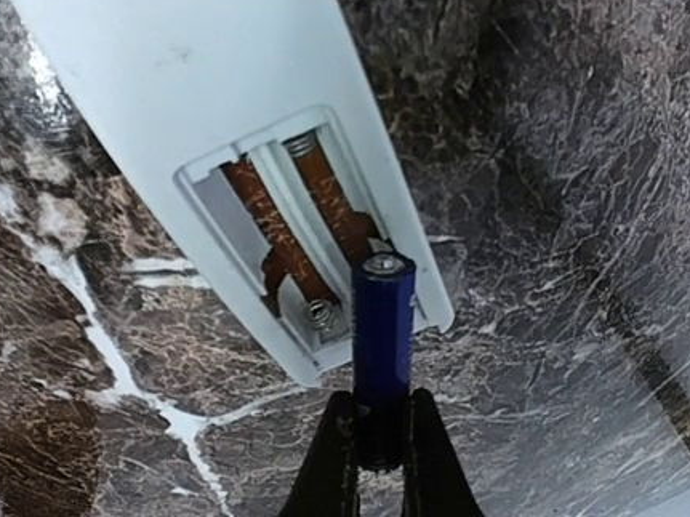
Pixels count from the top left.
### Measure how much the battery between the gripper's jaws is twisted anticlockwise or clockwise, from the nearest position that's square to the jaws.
Clockwise by 2 degrees.

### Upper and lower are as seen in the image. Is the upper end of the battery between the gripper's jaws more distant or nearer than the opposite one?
Nearer.

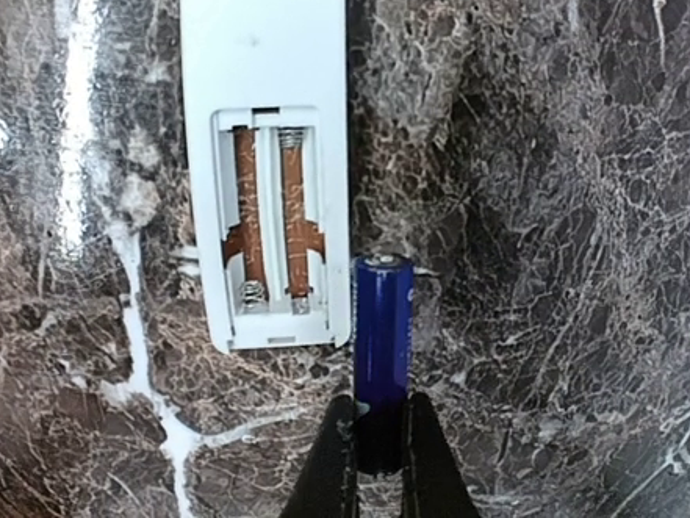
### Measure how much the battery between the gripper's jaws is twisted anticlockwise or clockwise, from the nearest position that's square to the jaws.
Clockwise by 1 degree.

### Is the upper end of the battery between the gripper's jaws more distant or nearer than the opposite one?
Nearer.

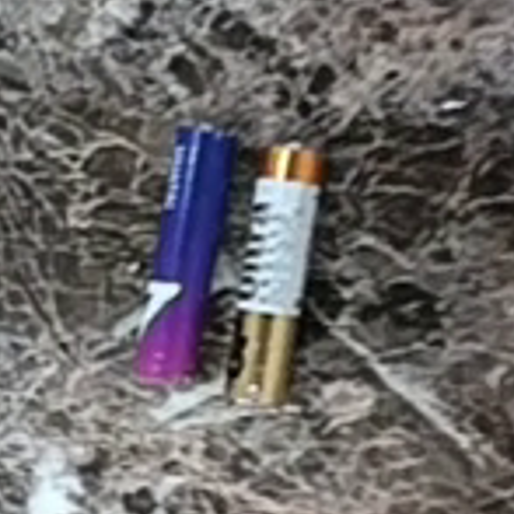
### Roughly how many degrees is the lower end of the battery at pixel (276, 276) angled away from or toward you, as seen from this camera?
Away from me by 1 degree.

